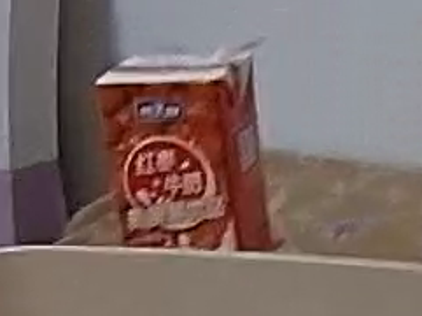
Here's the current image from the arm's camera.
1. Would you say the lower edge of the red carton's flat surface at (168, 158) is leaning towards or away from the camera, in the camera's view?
Away
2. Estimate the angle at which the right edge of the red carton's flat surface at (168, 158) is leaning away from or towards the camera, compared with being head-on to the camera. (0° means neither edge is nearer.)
Towards by 26 degrees
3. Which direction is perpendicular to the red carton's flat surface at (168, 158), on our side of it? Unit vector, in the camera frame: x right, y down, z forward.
(-0.39, 0.32, -0.86)
